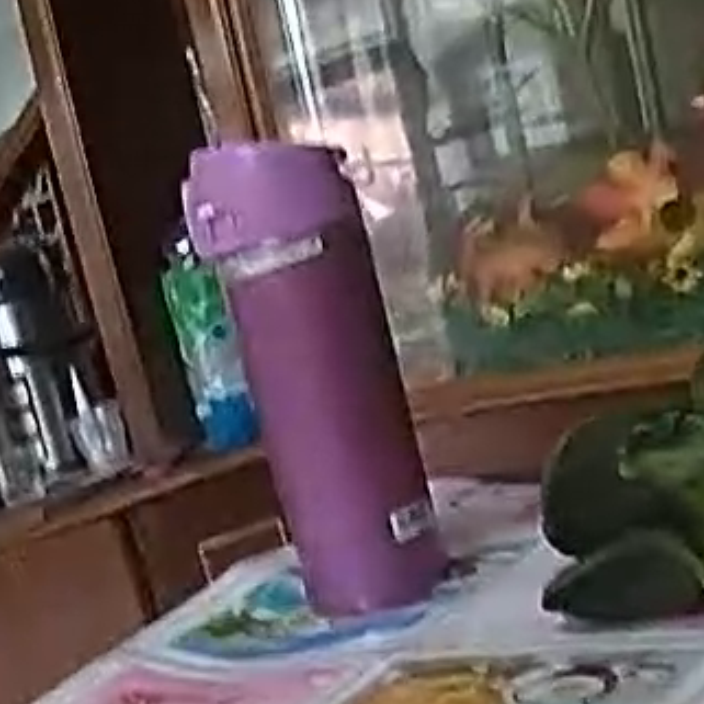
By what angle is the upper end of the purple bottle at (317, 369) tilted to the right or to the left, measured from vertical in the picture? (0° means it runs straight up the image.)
17° left
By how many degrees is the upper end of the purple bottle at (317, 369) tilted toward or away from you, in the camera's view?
3° toward
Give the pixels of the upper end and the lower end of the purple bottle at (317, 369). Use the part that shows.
(249, 132) and (391, 610)
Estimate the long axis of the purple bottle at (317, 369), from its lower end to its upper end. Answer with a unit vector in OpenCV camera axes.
[-0.29, -0.96, -0.04]
